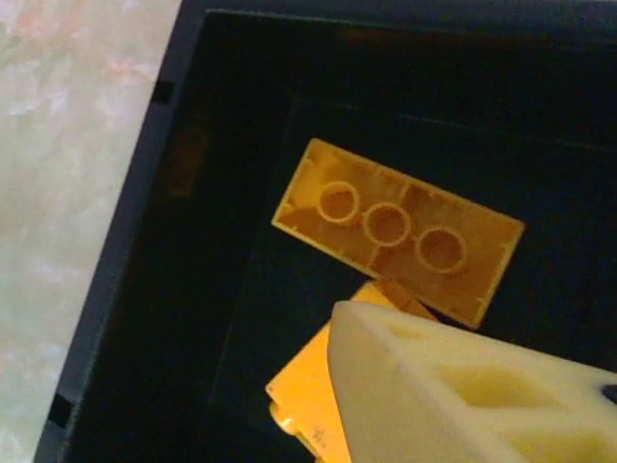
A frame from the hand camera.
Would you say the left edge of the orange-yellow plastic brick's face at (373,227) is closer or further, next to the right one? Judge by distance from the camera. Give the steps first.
Normal (right, down, forward): (-0.26, -0.13, -0.96)
Result: Further
